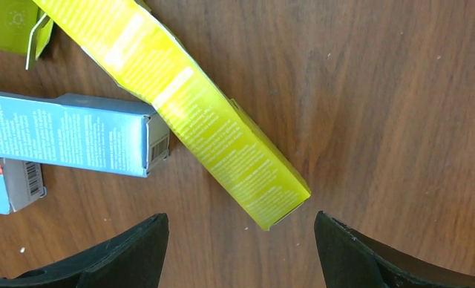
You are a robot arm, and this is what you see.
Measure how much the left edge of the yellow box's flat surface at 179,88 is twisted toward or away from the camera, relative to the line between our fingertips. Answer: away by 3°
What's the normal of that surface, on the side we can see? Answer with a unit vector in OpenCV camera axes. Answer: [-0.07, 0.21, -0.97]
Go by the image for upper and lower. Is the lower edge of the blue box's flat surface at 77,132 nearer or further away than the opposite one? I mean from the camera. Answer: further away
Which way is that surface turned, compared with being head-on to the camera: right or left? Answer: left
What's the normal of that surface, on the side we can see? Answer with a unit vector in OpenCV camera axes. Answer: [-0.09, 0.22, -0.97]
